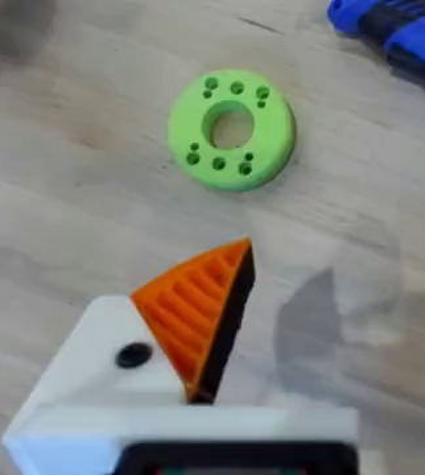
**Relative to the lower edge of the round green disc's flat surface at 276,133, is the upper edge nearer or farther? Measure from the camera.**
Farther

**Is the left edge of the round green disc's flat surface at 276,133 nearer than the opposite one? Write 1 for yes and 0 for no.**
0

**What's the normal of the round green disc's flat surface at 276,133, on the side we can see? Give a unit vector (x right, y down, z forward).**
(-0.30, -0.12, -0.95)

